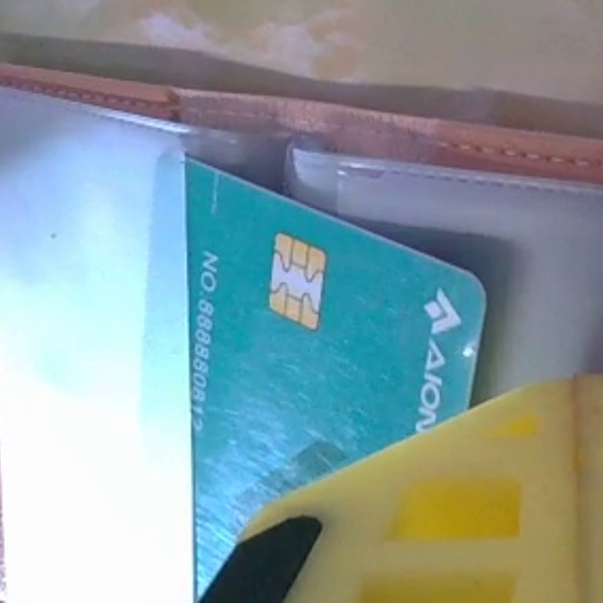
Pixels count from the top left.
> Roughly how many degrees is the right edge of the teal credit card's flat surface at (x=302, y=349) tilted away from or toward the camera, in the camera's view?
toward by 45 degrees
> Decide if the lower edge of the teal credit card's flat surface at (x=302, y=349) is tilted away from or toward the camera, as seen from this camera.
away
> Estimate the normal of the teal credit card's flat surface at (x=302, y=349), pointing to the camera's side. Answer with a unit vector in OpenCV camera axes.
(-0.68, 0.29, -0.68)
